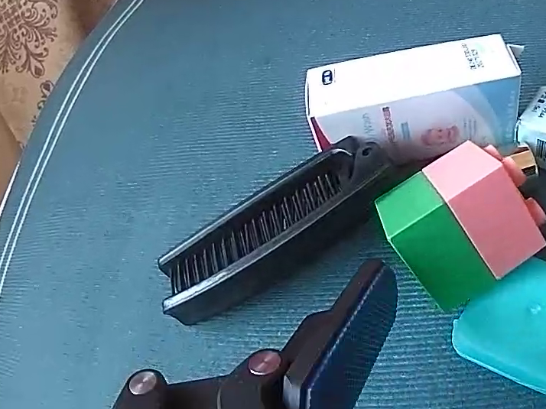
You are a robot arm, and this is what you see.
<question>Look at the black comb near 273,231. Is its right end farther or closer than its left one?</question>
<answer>closer</answer>
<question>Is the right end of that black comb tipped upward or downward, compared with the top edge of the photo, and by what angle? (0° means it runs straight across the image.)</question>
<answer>33° up</answer>
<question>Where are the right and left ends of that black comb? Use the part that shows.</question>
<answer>390,159 and 161,306</answer>
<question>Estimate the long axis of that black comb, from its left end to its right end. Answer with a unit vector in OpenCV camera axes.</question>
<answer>[0.82, -0.50, -0.28]</answer>
